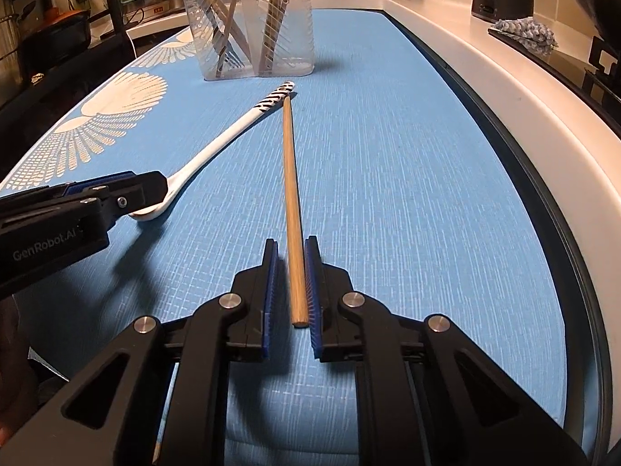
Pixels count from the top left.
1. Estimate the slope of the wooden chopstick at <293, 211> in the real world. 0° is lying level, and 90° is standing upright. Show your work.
Ends: lower <300, 327>; upper <286, 95>
Axis, upper to lower (right, down, forward): (0.09, 0.80, -0.60)
Up: (-0.03, -0.59, -0.81)
Result: 0 degrees
